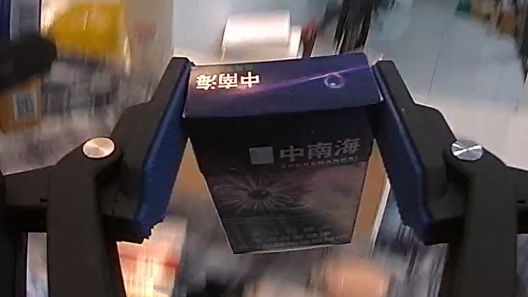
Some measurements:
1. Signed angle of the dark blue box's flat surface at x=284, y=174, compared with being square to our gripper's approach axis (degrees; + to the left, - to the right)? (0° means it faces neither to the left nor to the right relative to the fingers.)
-3
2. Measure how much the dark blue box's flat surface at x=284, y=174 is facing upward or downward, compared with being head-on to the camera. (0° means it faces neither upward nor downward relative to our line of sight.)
53° down
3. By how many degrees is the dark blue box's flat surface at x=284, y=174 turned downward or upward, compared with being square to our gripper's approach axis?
9° down
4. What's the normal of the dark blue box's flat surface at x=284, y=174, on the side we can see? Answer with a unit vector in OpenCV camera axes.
[0.04, 0.76, -0.65]
